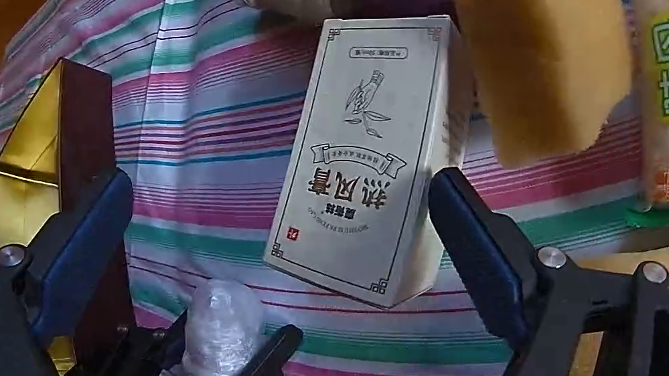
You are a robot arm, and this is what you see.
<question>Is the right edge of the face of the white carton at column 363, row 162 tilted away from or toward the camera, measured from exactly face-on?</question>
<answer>toward the camera</answer>
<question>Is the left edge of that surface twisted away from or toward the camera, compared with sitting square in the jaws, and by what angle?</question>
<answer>away from the camera by 37°</answer>
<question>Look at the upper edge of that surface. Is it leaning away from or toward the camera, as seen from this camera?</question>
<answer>away from the camera</answer>
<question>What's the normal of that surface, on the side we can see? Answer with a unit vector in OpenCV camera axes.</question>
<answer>(-0.49, -0.12, -0.86)</answer>
